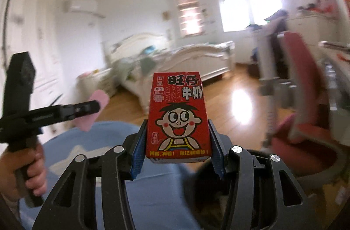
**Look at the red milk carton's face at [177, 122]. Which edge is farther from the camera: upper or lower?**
the upper edge

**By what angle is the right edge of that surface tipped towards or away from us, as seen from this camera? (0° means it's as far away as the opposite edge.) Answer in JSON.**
{"direction": "towards", "degrees": 1}

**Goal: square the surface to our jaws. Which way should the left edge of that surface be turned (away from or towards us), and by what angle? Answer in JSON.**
{"turn": "towards", "degrees": 2}

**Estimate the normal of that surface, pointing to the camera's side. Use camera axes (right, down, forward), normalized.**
[-0.04, -0.37, -0.93]

